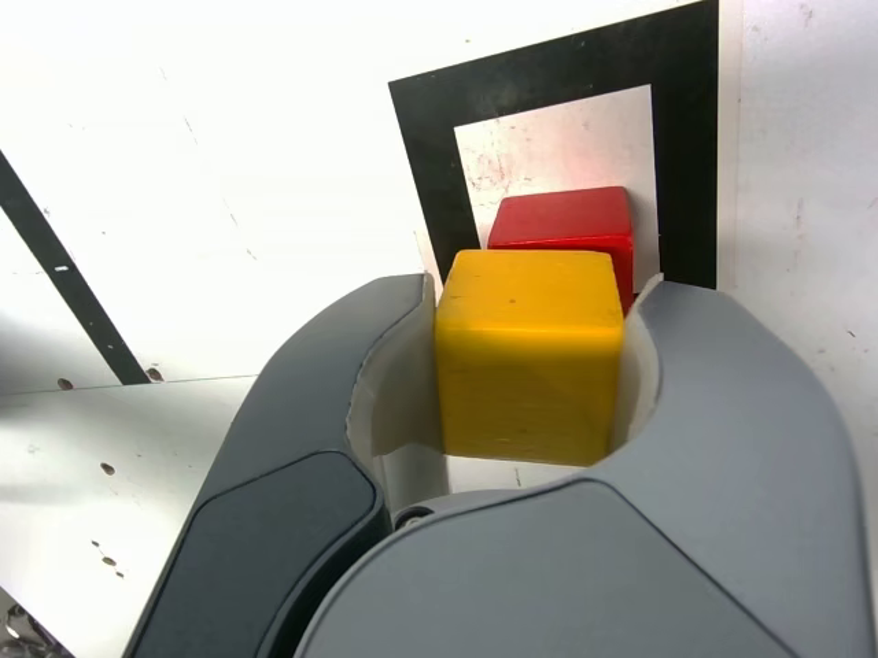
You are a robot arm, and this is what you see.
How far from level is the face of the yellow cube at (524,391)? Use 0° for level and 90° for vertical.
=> 6 deg
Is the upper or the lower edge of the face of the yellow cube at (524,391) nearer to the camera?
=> The upper edge
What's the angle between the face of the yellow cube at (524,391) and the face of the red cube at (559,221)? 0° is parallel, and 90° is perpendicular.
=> 82 deg
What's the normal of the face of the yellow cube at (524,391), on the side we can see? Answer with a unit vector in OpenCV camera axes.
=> [-0.19, 0.44, -0.88]
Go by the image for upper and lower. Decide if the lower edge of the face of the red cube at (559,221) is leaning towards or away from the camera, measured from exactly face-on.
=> Towards the camera
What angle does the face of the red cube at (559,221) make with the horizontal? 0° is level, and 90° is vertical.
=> 88 deg
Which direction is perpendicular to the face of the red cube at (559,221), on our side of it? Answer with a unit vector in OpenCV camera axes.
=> [-0.16, -0.83, -0.53]
